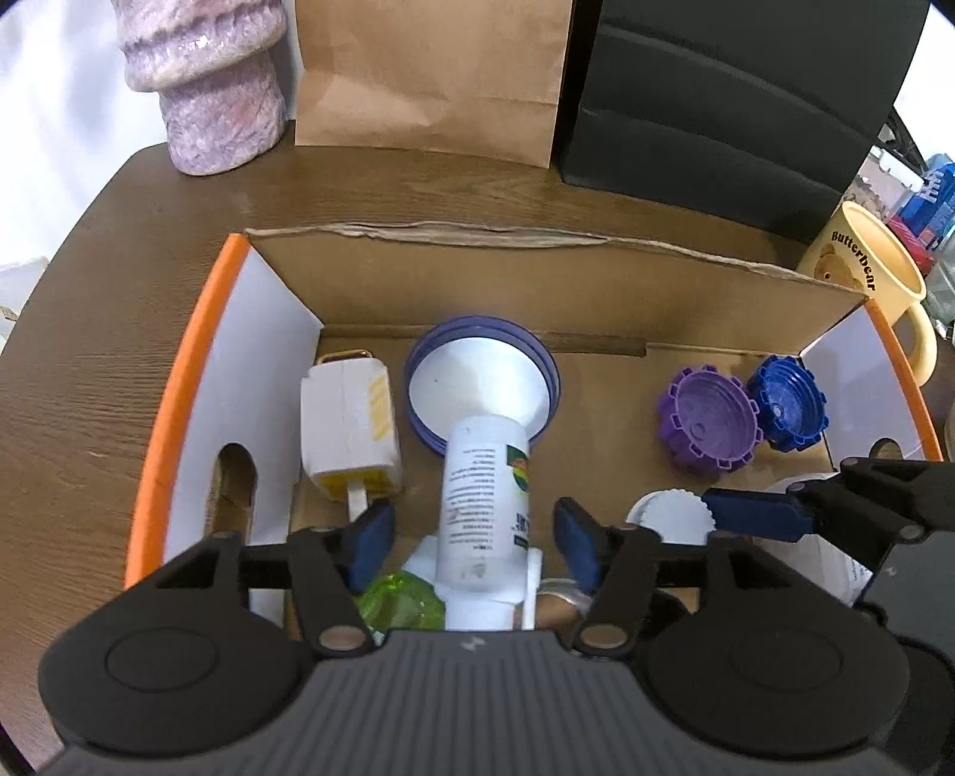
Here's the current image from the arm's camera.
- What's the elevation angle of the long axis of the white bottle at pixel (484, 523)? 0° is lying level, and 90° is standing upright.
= 4 deg
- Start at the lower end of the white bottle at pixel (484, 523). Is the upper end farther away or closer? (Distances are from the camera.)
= farther away
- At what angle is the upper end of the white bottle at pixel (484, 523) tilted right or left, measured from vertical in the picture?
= 0 deg
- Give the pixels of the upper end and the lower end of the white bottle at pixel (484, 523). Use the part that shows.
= (485, 414) and (484, 631)
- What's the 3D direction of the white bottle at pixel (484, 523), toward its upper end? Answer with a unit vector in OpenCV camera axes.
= x=0.01, y=-0.82, z=0.57
